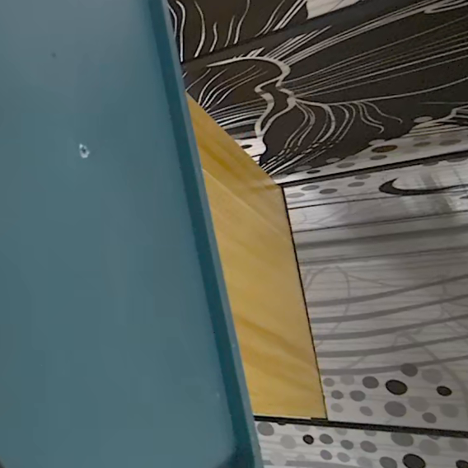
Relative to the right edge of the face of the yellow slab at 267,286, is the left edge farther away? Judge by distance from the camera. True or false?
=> false
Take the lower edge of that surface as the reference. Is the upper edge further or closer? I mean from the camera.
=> further
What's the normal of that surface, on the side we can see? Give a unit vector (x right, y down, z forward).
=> (0.96, -0.18, -0.23)
